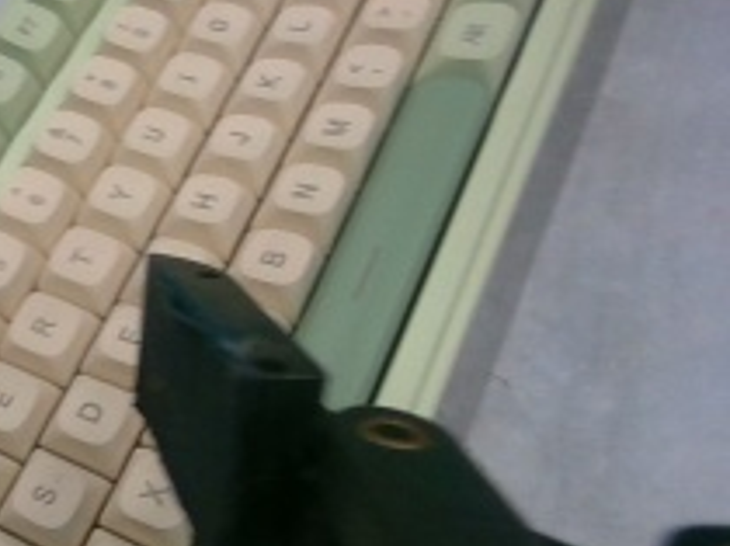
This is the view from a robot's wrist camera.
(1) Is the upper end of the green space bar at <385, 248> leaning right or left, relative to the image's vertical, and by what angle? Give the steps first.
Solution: Ends: upper <468, 76>; lower <312, 398>
Result: 26° right
